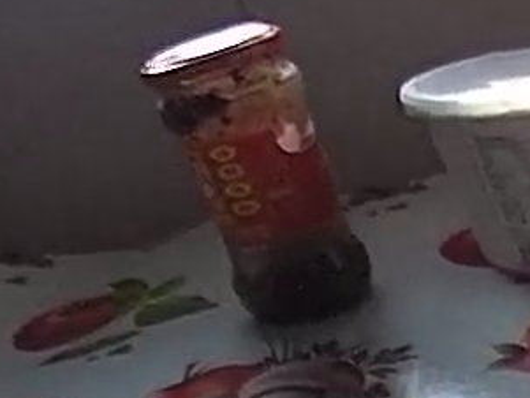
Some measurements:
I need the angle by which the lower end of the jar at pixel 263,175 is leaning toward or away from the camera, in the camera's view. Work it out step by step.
Ends: lower 316,321; upper 203,33
Axis, upper to lower (right, down, forward): [0.31, 0.92, 0.26]
Result: 14° away
